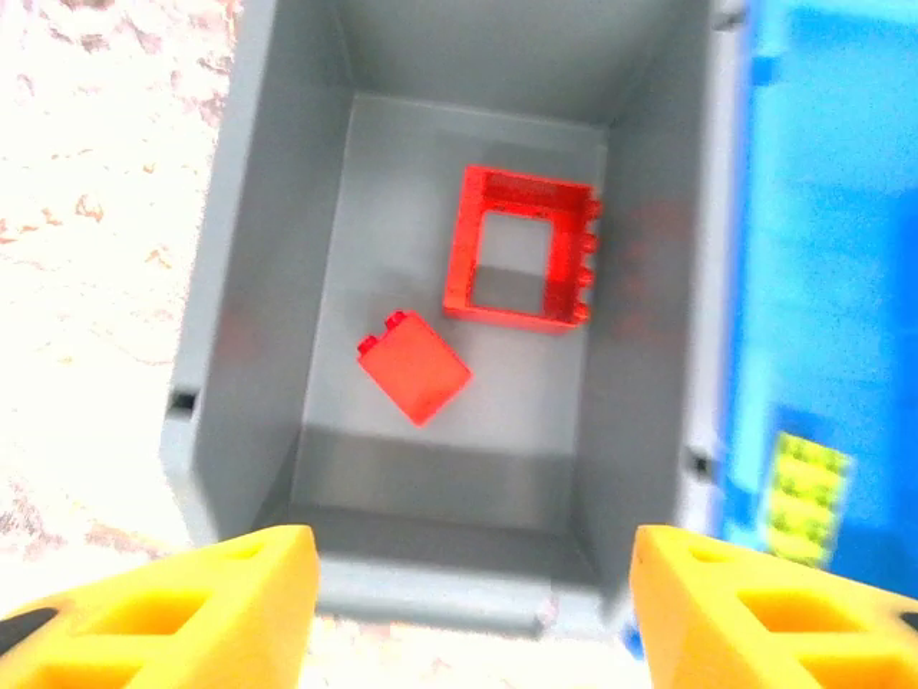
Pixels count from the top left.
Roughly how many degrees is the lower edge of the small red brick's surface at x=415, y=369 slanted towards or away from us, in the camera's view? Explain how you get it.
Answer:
Normal (right, down, forward): (0.03, 0.00, -1.00)
Result: 3 degrees away from us.
